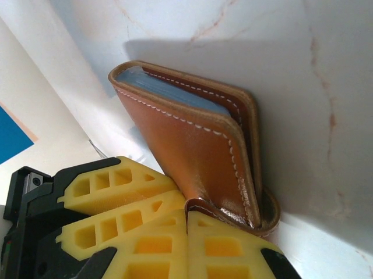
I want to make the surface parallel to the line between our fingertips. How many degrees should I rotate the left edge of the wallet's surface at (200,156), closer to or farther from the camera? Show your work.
Normal (right, down, forward): [-0.70, 0.57, -0.42]
Line between the fingertips: [1.00, 0.01, 0.00]
Result: turn it closer to the camera by 44 degrees
